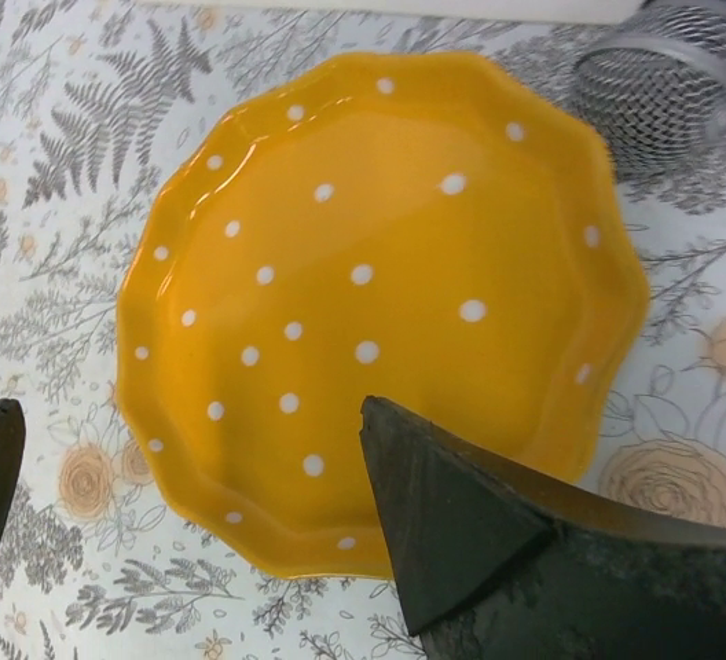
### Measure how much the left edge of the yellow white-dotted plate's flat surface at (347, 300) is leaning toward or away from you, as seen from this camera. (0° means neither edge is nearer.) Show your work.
Normal (right, down, forward): x=-0.37, y=-0.21, z=-0.91
Result: away from me by 24 degrees

